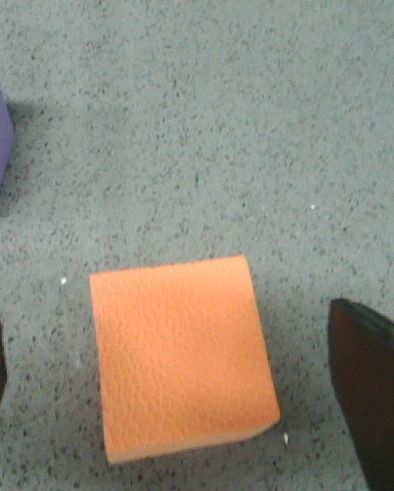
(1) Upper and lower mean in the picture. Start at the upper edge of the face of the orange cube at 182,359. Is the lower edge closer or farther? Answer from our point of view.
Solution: closer
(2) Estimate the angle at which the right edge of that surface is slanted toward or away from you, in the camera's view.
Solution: 6 degrees away
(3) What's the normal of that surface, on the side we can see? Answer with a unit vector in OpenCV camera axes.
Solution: [0.13, -0.41, -0.90]
